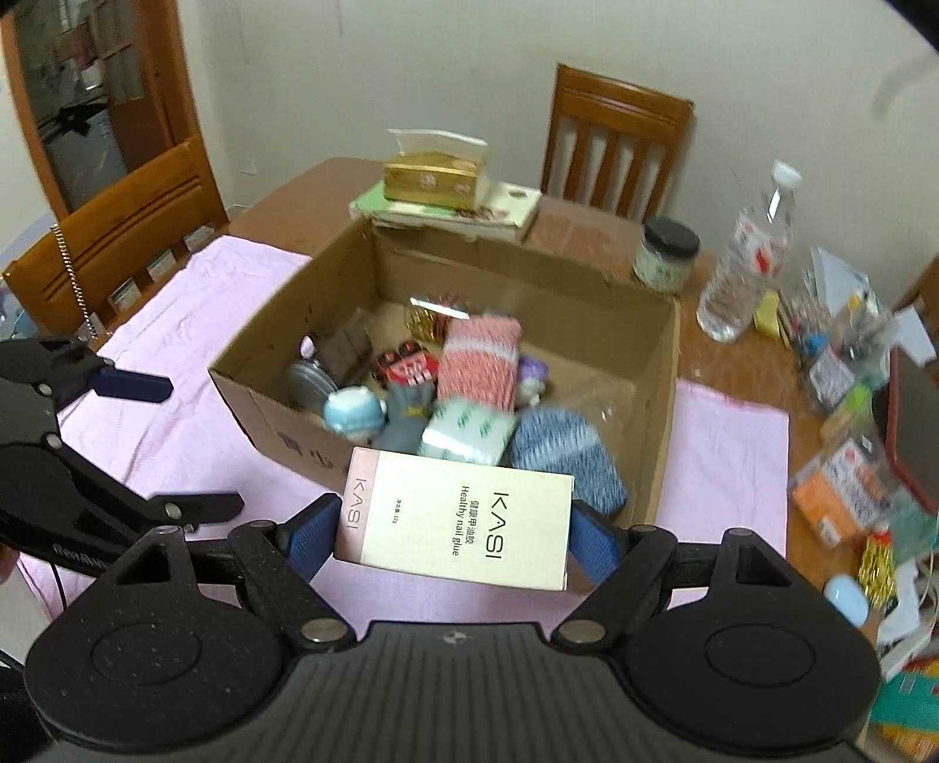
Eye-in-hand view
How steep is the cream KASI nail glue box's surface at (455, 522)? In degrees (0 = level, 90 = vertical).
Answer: 11°.
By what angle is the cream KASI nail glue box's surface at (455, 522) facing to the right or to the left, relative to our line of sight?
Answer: 2° left.
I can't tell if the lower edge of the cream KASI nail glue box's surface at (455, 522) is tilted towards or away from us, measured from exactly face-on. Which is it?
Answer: Towards.
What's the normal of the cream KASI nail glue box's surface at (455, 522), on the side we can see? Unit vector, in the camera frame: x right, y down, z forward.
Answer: [-0.01, -0.48, -0.88]
